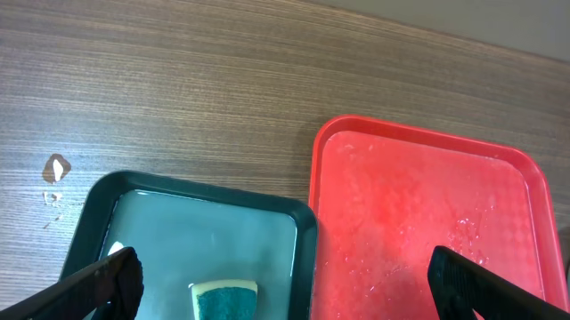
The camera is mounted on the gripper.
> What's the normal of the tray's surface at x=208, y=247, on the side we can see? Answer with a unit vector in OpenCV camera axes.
[0.20, -0.27, -0.94]
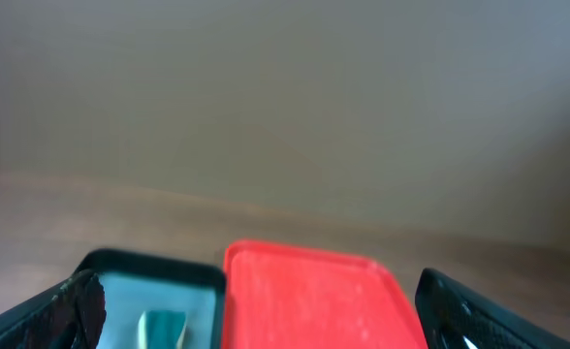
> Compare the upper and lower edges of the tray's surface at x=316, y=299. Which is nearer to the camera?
Lower
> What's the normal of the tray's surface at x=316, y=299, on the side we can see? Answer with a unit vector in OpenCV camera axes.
[0.25, -0.89, -0.38]
